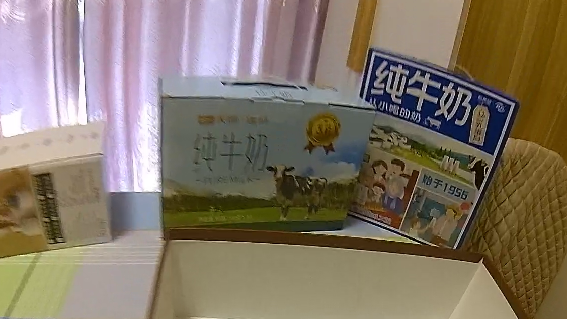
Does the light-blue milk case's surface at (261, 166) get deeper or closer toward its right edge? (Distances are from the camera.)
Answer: Deeper
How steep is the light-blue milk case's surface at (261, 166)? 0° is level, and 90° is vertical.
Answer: 89°
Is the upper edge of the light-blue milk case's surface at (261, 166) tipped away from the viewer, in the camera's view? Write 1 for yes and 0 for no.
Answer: 0
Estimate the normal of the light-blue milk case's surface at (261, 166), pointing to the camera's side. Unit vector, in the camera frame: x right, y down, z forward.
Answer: [0.30, 0.41, -0.86]
